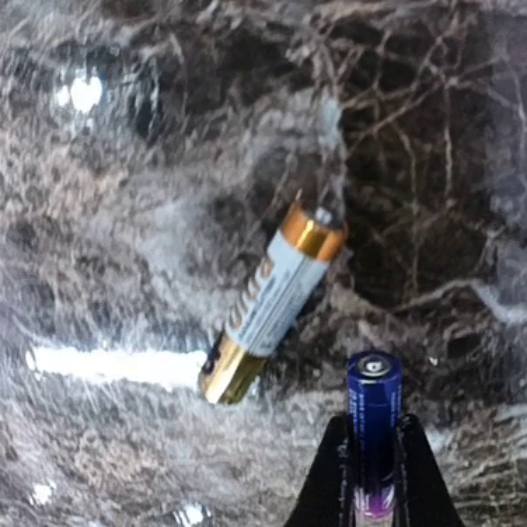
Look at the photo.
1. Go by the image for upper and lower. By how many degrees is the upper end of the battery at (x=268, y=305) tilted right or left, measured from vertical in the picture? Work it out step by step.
Ends: upper (x=328, y=209); lower (x=210, y=402)
Result: right by 31 degrees
